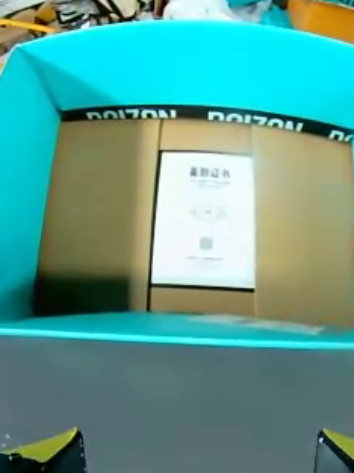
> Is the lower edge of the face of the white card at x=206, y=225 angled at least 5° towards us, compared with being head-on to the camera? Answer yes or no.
Yes.
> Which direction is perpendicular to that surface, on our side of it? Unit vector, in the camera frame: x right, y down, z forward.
[-0.08, -0.26, -0.96]
